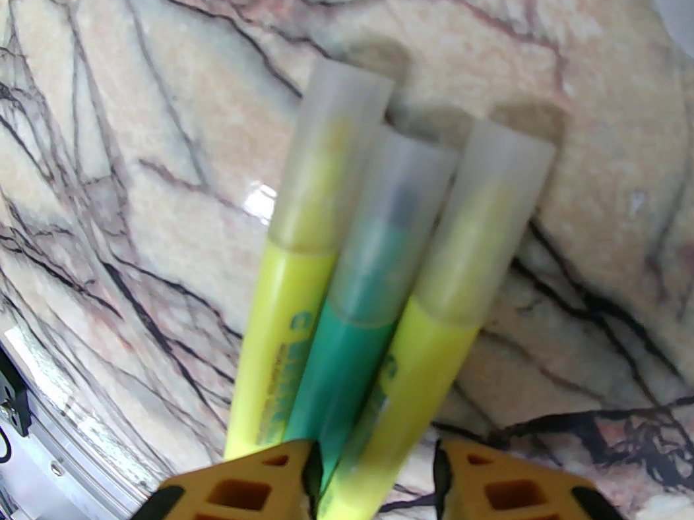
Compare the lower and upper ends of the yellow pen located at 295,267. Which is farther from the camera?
lower
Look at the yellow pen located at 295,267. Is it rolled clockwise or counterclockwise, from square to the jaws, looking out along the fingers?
clockwise
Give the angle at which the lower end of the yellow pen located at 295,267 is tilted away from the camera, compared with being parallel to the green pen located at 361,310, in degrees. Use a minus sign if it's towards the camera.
0
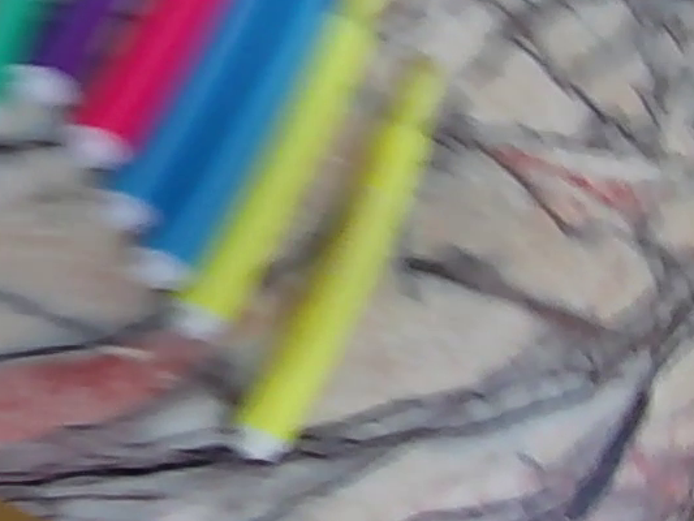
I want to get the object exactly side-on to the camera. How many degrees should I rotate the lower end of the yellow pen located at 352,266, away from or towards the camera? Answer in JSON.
{"turn": "away", "degrees": 19}
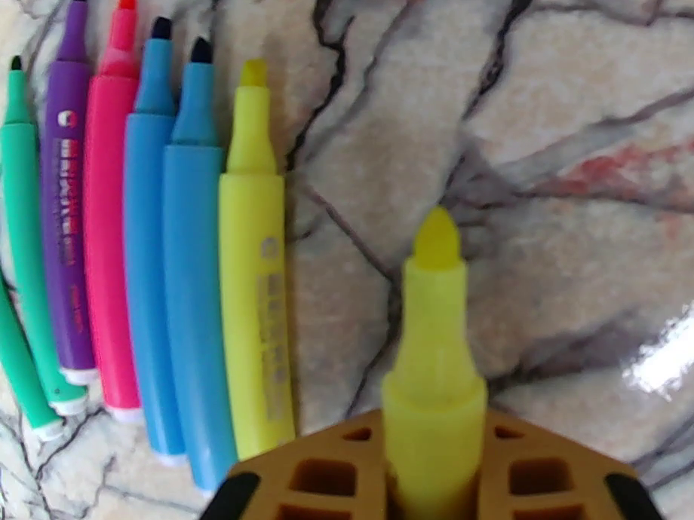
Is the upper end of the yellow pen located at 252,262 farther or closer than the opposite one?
closer
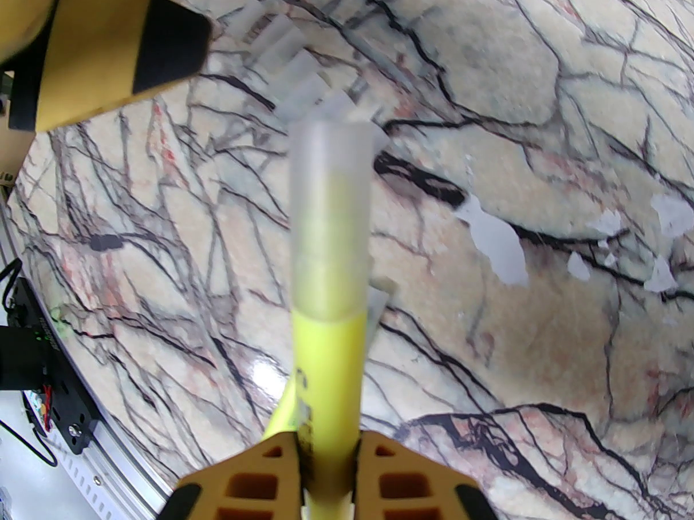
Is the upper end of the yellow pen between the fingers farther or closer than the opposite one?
closer
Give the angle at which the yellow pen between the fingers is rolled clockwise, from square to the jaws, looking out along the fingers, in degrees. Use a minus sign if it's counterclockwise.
1
